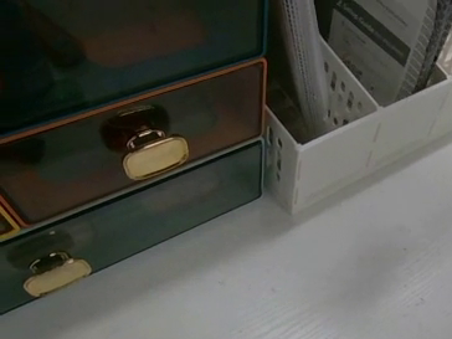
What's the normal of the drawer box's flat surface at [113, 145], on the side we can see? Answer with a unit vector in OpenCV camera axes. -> (0.47, 0.70, -0.54)
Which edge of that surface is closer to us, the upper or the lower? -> The upper edge
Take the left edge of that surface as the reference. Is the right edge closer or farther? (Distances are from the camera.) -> Farther
